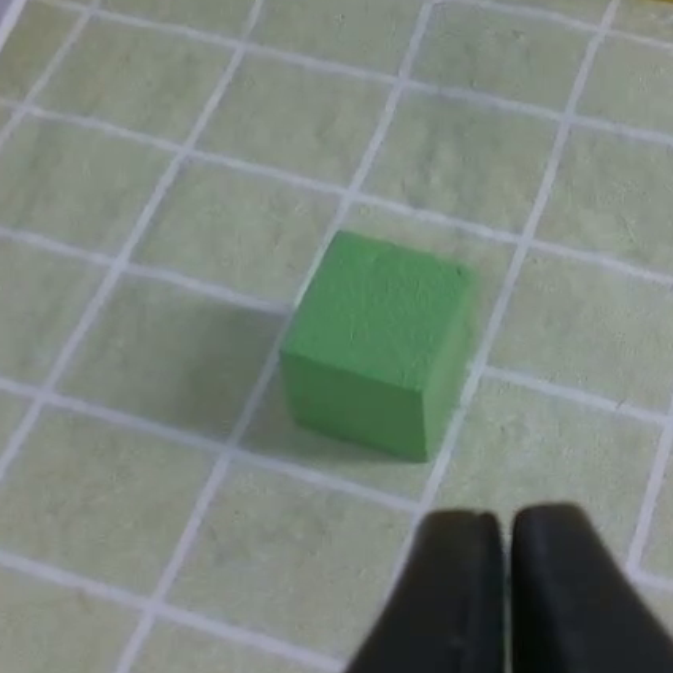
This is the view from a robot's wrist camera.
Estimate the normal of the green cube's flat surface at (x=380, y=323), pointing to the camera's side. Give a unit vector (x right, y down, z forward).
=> (-0.05, -0.53, -0.85)
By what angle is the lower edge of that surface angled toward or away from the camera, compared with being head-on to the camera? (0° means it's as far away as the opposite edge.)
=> 32 degrees toward
